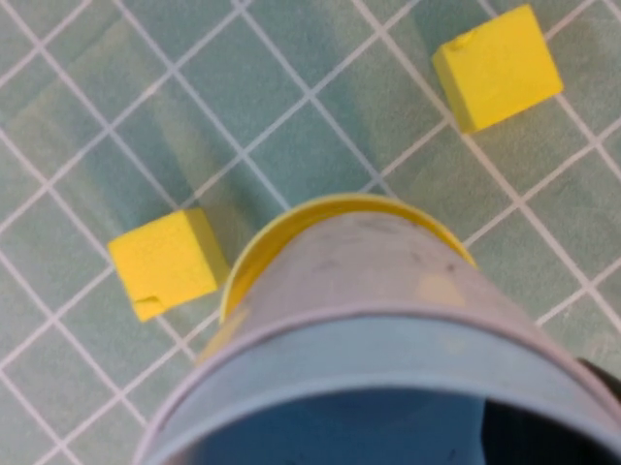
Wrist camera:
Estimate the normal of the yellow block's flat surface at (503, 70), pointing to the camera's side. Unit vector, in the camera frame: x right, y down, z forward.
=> x=-0.08, y=0.13, z=-0.99
